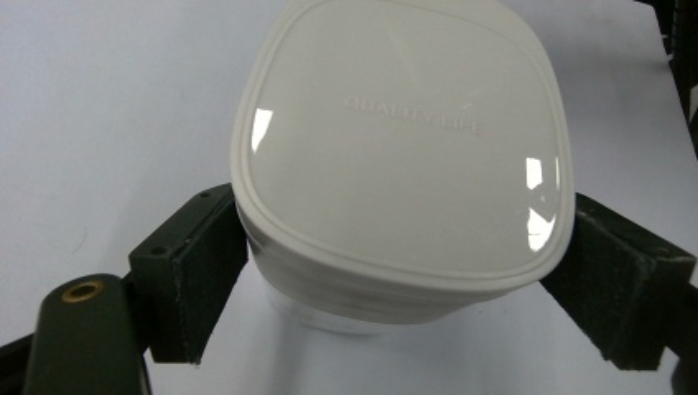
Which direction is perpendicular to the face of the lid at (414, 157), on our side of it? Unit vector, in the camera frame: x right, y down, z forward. (0.13, -0.39, -0.91)
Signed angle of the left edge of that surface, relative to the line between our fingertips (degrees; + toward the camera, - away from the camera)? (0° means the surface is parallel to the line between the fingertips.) 7
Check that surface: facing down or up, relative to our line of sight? Up
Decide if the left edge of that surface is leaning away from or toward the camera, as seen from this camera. Toward
